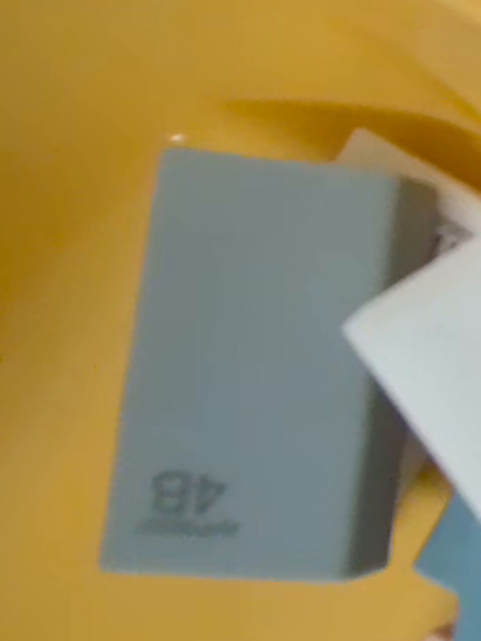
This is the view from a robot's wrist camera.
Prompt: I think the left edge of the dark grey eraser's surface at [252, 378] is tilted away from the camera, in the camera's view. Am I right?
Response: yes

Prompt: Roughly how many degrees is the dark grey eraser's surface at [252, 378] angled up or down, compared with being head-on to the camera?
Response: 3 deg up

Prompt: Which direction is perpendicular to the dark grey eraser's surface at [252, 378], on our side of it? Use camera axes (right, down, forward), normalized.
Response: (-0.53, -0.09, -0.84)

